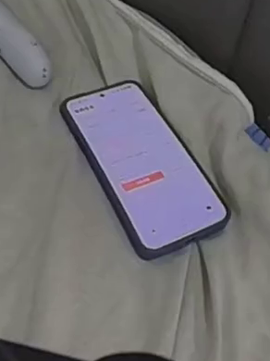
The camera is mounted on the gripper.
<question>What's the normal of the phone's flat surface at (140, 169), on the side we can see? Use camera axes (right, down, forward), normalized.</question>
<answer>x=0.21, y=-0.63, z=-0.75</answer>
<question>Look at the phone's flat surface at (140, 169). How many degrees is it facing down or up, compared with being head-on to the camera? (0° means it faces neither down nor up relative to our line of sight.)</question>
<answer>41 degrees up.</answer>
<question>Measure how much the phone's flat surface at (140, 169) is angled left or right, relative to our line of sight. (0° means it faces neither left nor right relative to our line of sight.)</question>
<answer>16 degrees right.</answer>
